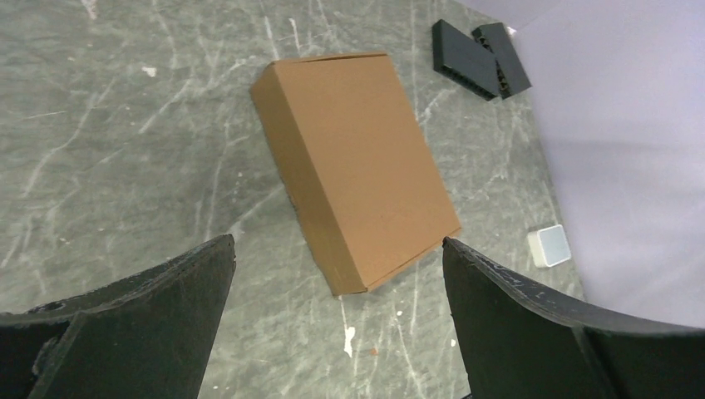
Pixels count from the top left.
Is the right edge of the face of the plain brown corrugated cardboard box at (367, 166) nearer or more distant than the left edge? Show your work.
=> Normal (right, down, forward): [0.56, -0.24, -0.79]
Result: more distant
